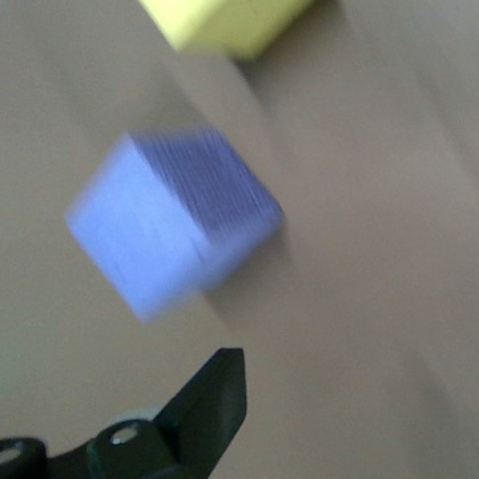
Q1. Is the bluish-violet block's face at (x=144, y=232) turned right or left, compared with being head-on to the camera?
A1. Left

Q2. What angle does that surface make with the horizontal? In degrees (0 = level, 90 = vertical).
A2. 2 degrees

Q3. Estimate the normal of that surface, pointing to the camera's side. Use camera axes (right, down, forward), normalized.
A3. x=-0.56, y=0.27, z=-0.78

